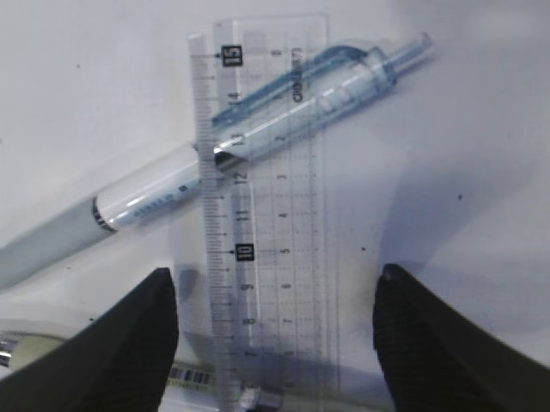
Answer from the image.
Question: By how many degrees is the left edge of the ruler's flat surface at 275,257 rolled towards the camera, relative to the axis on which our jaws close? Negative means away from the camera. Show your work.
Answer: Normal (right, down, forward): (-0.04, 0.25, -0.97)
Line between the fingertips: (1.00, -0.01, 0.02)
Result: -3

